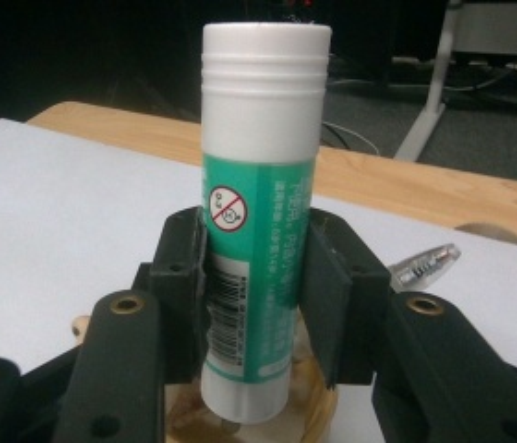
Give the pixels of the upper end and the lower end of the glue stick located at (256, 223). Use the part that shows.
(267, 23) and (244, 423)

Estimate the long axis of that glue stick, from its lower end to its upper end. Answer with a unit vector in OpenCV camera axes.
x=0.06, y=-0.94, z=-0.34

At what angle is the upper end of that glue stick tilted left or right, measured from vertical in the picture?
right by 3 degrees

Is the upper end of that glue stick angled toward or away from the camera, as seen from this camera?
toward the camera

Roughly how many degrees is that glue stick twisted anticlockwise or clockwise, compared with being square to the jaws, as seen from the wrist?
clockwise by 1 degree

